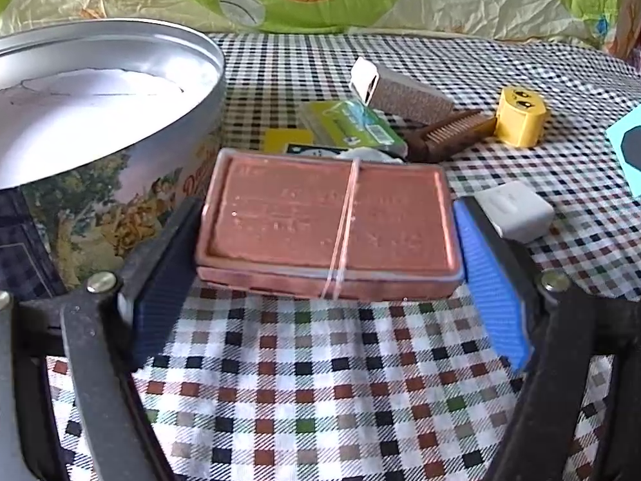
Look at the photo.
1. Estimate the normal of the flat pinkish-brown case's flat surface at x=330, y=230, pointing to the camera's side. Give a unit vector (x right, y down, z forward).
[0.05, -0.47, -0.88]
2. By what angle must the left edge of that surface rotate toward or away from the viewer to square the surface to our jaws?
Turn it away from the viewer by 3°
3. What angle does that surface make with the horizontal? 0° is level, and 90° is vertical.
17°
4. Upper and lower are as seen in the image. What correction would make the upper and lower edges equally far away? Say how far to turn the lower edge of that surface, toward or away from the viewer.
Turn it away from the viewer by 30°
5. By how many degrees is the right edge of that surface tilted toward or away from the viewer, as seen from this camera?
Away by 4°
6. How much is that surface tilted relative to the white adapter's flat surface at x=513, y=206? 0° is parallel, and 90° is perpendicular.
16°
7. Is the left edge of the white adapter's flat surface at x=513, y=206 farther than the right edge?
No
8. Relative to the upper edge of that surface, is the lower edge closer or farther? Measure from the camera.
Closer
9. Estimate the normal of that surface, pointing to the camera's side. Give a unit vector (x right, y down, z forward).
[0.09, -0.70, -0.71]
